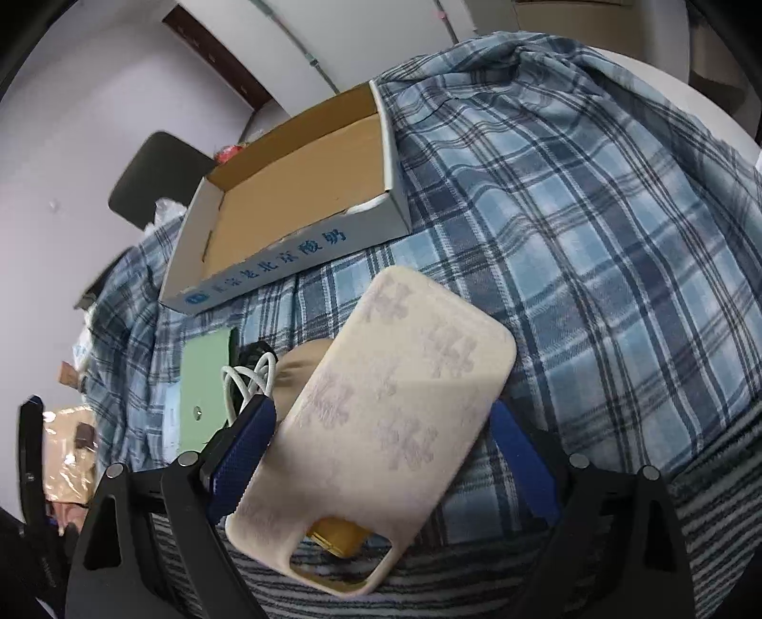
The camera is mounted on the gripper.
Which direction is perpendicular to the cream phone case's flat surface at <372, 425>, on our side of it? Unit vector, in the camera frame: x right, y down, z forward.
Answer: [0.08, -0.29, -0.95]
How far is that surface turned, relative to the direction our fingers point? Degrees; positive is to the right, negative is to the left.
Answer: 4
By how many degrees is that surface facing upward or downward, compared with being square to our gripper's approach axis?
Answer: Up by 30 deg
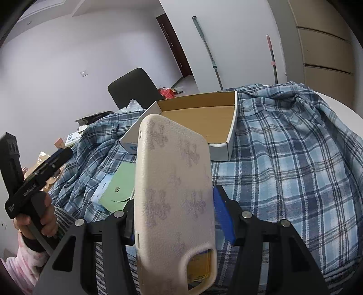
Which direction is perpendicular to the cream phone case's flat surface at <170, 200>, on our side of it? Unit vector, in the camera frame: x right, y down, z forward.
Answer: [0.65, -0.35, -0.68]
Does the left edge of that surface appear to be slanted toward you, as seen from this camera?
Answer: Yes
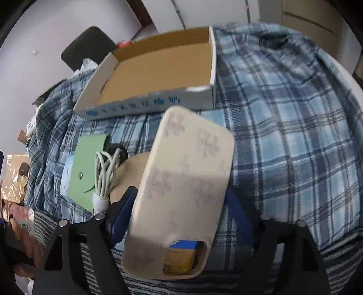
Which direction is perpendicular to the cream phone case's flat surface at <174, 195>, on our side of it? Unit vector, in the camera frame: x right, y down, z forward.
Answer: [0.37, -0.17, -0.91]
